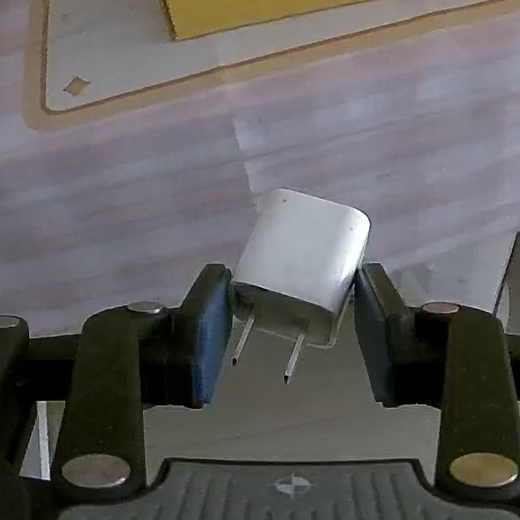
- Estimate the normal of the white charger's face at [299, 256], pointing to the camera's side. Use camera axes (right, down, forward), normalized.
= x=-0.04, y=-0.44, z=-0.90
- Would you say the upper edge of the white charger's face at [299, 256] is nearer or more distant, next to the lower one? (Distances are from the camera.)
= more distant
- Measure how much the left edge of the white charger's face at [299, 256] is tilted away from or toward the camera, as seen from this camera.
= 0°
